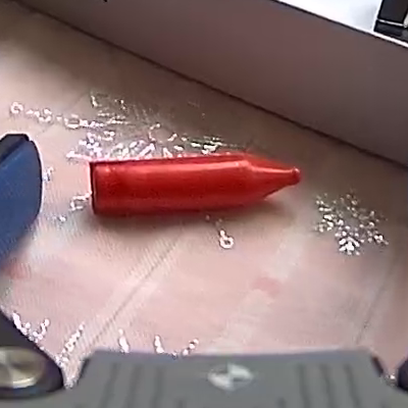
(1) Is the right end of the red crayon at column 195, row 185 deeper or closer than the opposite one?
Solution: deeper
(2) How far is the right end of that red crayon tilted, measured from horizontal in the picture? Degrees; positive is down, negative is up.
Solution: -5
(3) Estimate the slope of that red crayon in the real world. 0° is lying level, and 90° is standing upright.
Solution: 0 degrees
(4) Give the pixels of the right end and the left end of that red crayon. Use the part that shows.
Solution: column 301, row 175 and column 88, row 192
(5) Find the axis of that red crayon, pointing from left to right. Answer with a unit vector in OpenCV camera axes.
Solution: x=0.98, y=-0.09, z=0.18
